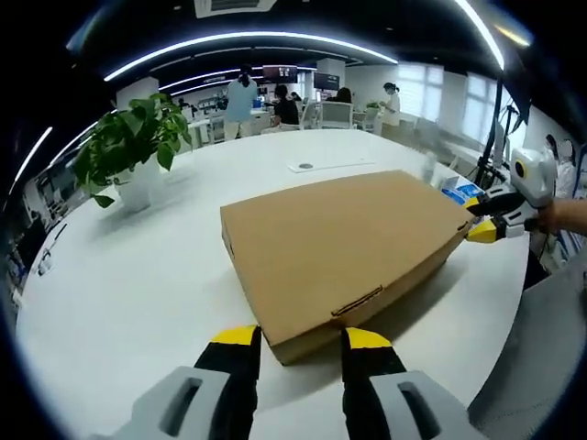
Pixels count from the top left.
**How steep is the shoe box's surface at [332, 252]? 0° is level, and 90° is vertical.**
1°

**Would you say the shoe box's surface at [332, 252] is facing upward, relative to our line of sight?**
yes

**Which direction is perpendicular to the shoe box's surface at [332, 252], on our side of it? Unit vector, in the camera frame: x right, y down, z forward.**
x=-0.04, y=-0.80, z=-0.61

